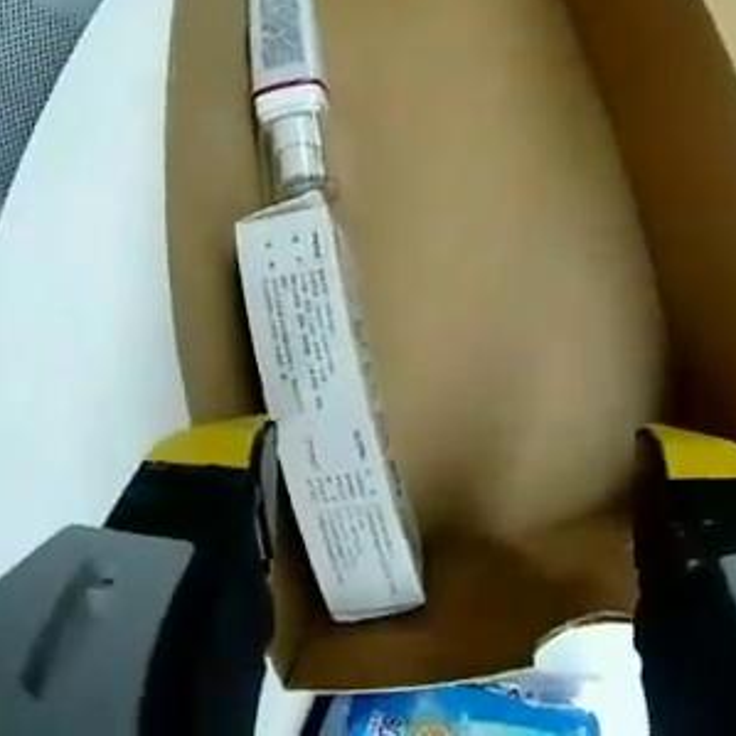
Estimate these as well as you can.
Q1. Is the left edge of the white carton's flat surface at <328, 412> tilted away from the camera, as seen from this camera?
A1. yes

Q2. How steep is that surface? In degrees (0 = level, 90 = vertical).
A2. 3°

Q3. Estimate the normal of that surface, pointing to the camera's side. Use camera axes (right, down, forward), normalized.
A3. (-0.08, 0.03, -1.00)

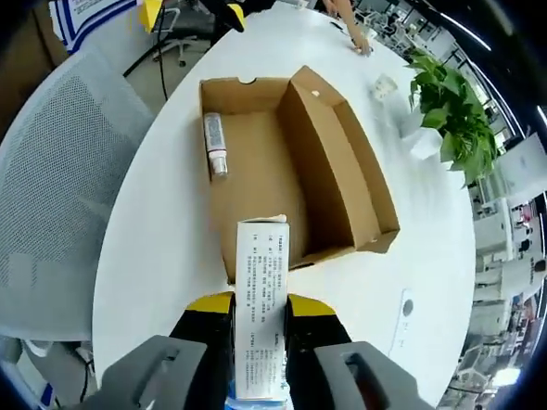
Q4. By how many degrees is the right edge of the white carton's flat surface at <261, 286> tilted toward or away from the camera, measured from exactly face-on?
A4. 4° away from the camera

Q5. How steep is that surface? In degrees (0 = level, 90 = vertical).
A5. 8°

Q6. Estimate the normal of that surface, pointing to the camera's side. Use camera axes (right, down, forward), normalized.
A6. (0.13, -0.29, -0.95)

